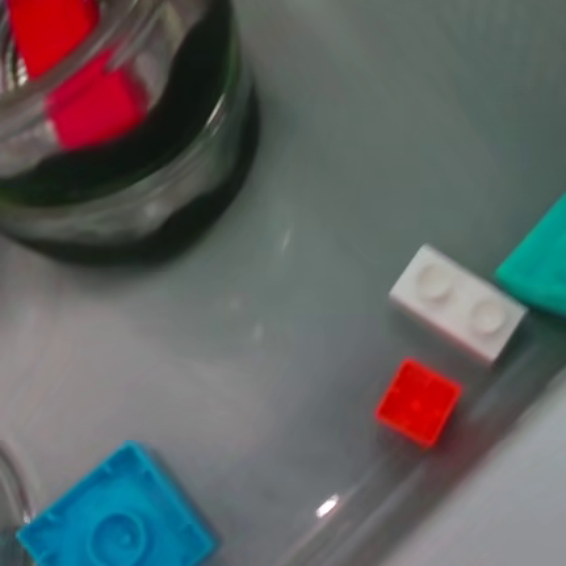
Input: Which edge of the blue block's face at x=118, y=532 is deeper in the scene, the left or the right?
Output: Left.
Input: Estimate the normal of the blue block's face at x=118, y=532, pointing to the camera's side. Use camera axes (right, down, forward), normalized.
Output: x=-0.13, y=-0.24, z=-0.96
